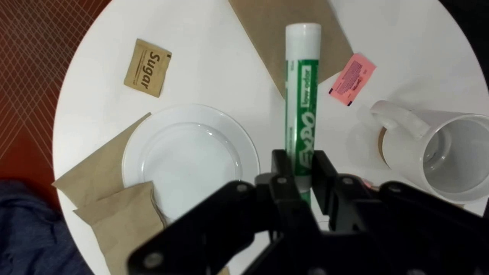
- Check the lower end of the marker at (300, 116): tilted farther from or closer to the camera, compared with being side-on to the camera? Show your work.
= Ends: lower (300, 205); upper (301, 23)
Axis, upper to lower (right, down, forward): x=0.04, y=0.97, z=0.22
Result: Farther.
